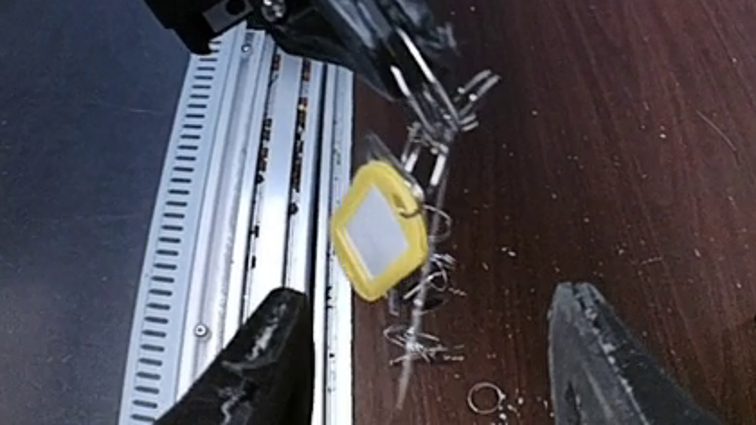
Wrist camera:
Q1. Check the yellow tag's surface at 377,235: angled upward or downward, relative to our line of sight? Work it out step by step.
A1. Normal (right, down, forward): x=-0.80, y=0.31, z=-0.52
Result: down

